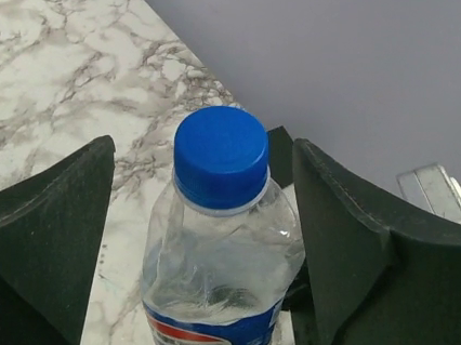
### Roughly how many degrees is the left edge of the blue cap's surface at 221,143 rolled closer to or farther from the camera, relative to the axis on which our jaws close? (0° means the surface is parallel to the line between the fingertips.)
closer by 3°

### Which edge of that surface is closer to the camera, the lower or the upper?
lower

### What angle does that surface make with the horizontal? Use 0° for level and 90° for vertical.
27°

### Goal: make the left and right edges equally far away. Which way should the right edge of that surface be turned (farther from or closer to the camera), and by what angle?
turn it closer to the camera by 4°

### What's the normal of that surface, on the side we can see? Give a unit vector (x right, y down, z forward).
[0.07, -0.53, -0.84]

